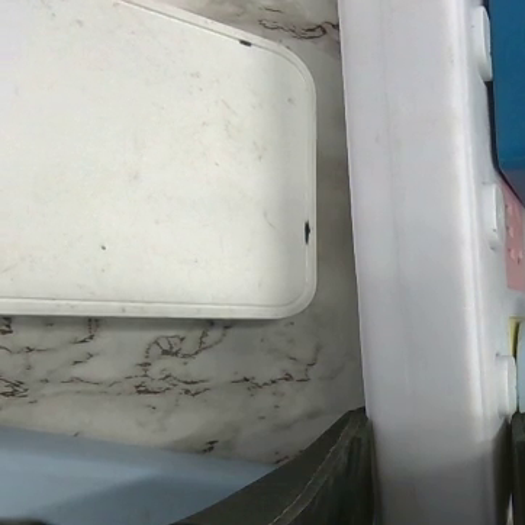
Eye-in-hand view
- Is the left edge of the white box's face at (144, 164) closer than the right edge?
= Yes.
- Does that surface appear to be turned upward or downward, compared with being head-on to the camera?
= Up.
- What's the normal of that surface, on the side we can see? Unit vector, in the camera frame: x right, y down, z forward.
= [0.36, -0.12, -0.92]
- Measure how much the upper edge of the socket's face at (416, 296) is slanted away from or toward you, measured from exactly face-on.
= 4 degrees away.
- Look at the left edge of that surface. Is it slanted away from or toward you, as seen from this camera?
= Away.
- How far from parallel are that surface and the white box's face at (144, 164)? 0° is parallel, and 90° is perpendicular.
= 51 degrees.
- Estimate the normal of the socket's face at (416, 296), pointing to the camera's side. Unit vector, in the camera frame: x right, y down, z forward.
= [-0.49, -0.11, -0.86]
